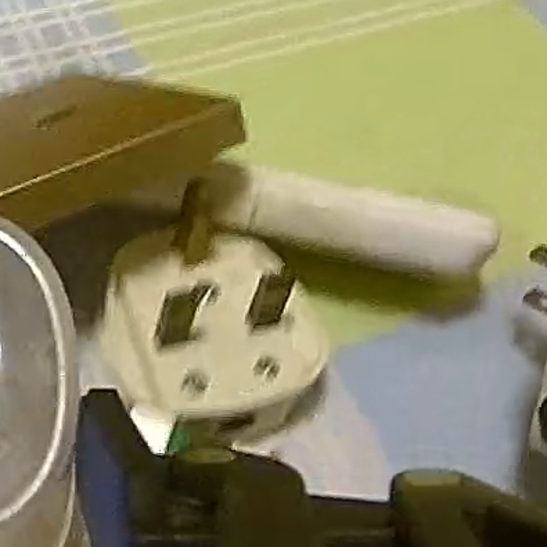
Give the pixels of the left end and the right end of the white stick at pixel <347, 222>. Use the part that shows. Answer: <198, 189> and <495, 256>
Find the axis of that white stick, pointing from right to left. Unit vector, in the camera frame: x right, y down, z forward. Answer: (-0.96, -0.22, -0.15)
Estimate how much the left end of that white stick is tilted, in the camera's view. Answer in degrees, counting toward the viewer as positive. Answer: 12
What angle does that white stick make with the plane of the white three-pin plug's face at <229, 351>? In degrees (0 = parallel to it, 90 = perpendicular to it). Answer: 1 deg
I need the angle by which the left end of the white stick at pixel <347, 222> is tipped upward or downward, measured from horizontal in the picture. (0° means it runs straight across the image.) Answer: 13 deg up
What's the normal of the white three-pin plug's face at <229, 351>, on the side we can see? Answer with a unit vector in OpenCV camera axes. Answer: (0.26, -0.53, -0.81)
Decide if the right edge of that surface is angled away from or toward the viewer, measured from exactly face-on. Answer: Away
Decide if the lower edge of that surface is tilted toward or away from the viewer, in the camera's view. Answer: Toward
